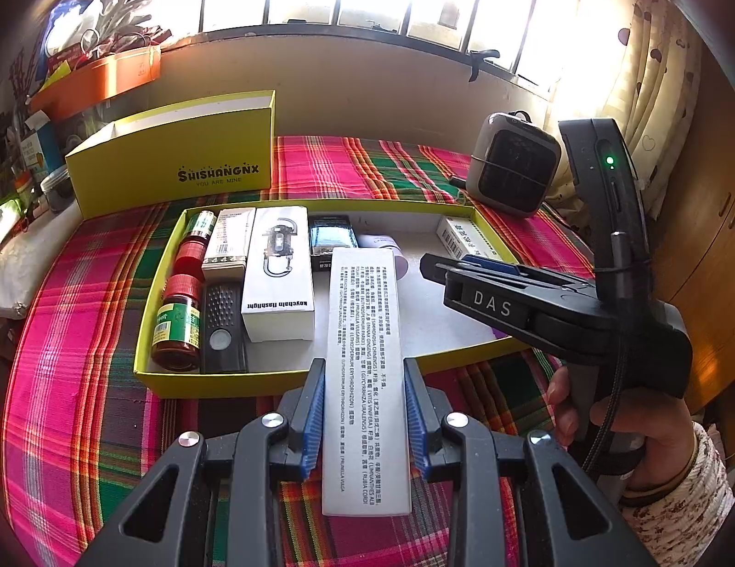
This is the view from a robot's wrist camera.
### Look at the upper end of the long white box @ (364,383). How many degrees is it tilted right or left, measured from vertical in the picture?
left by 1°

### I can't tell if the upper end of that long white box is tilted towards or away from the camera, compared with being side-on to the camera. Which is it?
away from the camera

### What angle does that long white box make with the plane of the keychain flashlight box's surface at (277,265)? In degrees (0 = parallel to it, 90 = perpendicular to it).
7°

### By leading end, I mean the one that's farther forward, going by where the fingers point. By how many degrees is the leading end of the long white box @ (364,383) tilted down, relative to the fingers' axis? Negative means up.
-40

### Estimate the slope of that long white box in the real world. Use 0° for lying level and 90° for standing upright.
7°

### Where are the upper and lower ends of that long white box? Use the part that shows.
(361,247) and (367,516)

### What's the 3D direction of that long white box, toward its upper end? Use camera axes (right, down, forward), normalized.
[-0.03, -0.81, 0.59]

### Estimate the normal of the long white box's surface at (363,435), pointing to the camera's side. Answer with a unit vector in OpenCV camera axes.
[0.02, -0.57, -0.82]

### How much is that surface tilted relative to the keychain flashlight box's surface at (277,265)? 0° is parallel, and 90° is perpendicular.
12°

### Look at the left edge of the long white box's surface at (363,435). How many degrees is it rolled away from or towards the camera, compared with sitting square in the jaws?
0°

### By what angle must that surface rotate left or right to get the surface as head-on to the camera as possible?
0°

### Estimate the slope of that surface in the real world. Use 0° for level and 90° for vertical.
12°

